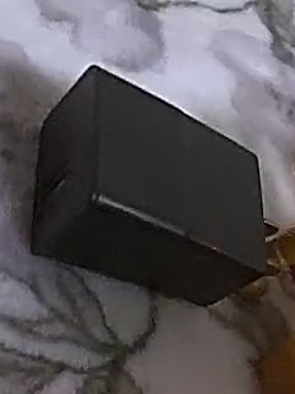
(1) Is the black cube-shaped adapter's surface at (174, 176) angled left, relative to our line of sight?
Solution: Nope
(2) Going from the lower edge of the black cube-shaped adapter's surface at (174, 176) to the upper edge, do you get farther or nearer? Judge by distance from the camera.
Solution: Farther
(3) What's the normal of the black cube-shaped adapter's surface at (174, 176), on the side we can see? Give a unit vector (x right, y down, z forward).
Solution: (0.60, -0.43, -0.68)
